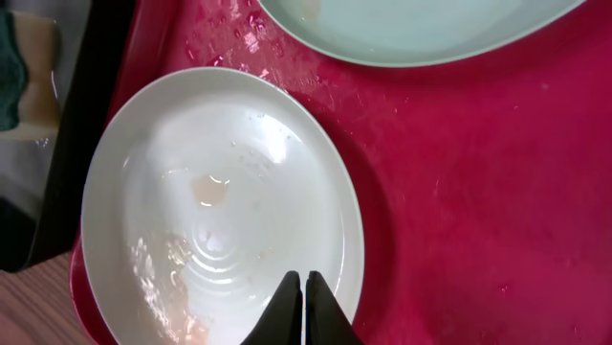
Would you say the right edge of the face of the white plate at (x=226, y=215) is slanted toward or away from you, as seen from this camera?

Toward

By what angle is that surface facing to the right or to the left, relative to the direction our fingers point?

21 deg left

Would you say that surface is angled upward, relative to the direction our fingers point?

Yes

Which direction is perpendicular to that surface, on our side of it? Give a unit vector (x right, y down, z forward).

x=-0.34, y=0.03, z=-0.94

